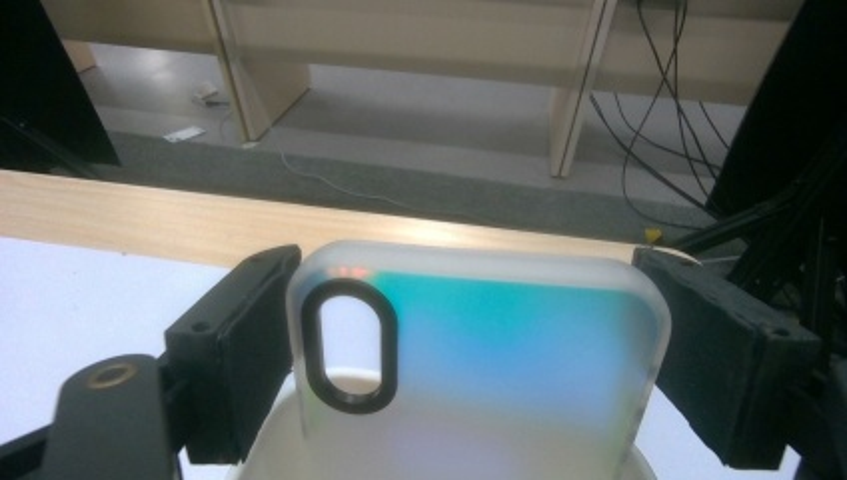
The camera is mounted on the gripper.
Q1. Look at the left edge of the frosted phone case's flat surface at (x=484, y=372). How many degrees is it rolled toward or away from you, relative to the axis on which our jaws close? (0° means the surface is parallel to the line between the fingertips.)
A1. away from me by 3°

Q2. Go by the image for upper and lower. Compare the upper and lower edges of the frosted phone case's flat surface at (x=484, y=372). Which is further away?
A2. the lower edge

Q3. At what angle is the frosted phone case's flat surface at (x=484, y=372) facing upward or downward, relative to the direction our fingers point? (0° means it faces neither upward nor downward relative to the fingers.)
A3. downward by 3°

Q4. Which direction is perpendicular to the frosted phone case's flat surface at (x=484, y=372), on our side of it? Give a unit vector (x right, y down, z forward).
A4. [-0.06, 0.35, -0.93]

